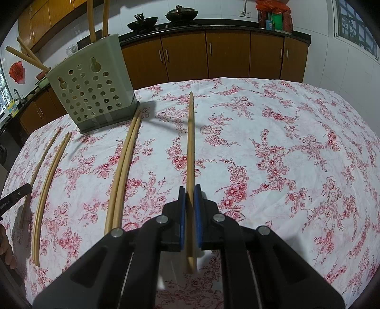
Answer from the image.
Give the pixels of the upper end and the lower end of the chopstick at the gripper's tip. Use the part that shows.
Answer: (x=191, y=91) and (x=189, y=272)
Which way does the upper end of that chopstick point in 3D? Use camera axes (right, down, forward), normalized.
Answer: x=0.01, y=-0.77, z=0.64
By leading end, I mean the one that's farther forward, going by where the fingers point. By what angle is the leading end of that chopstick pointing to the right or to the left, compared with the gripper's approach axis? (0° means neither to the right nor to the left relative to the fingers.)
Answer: Right by 1 degree.
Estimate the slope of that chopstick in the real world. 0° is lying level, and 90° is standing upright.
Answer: 1 degree.
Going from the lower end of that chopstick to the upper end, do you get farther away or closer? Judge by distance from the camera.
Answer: Farther away.
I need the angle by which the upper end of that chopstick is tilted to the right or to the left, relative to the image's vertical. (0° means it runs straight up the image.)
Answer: Right by 1 degree.
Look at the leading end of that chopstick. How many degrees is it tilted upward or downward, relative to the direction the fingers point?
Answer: Up by 36 degrees.
